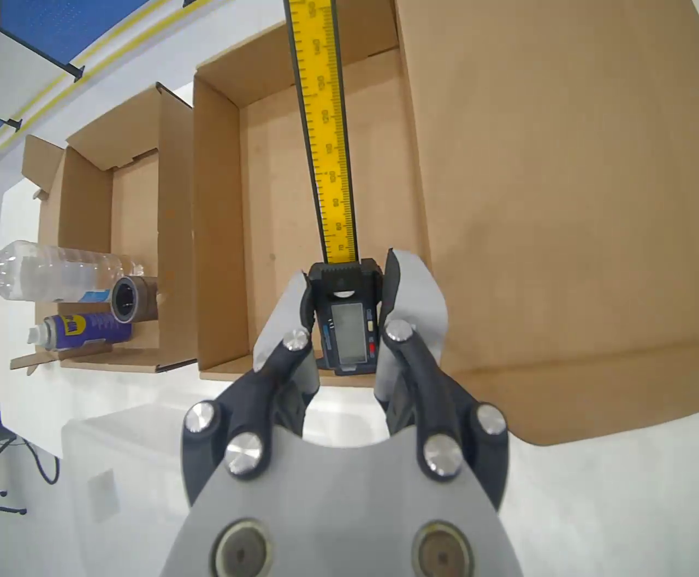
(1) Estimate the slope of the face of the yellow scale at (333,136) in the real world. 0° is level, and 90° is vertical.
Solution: 40°.
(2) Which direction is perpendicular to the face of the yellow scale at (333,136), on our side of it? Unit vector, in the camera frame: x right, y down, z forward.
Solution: x=0.04, y=0.56, z=-0.83
